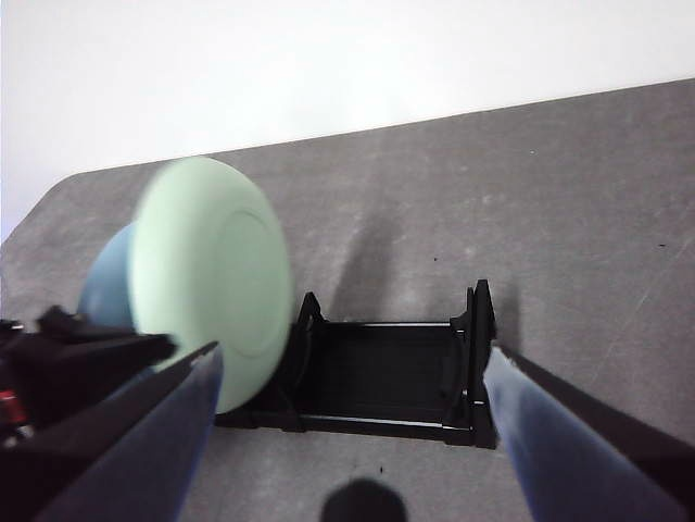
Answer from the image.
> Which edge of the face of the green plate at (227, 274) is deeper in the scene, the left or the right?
Right
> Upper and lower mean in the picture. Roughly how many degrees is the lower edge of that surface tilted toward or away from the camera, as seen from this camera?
9° toward
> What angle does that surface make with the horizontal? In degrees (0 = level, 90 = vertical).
86°
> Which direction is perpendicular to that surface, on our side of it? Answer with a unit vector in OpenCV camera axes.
x=0.91, y=-0.11, z=-0.39
